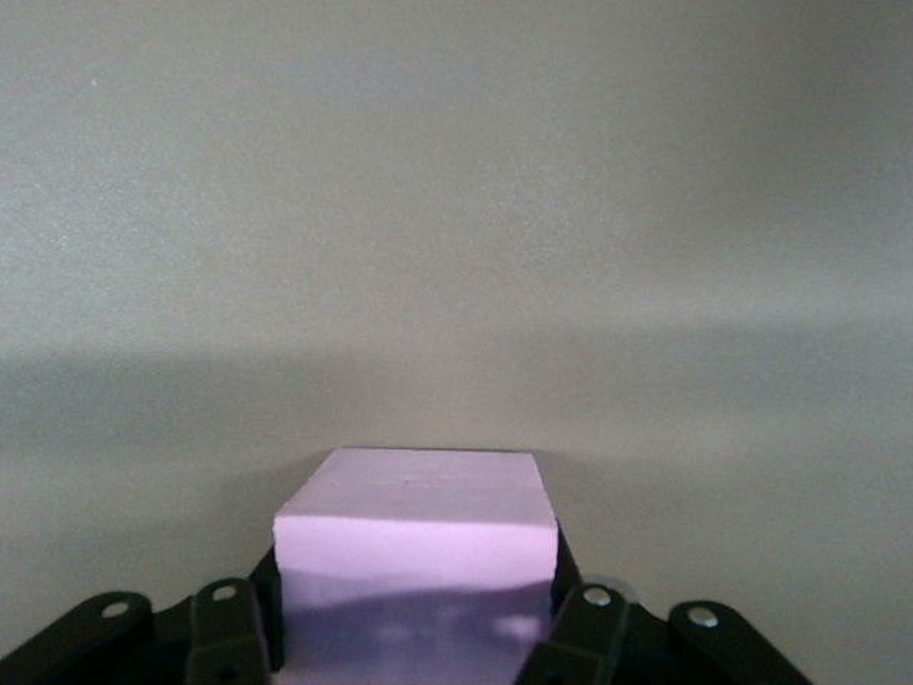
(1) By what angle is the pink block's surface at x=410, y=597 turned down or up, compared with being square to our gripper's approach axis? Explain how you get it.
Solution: Normal (right, down, forward): [-0.02, 0.07, -1.00]
Fingers: [0.01, -0.08, 1.00]
Result: Up by 1°.
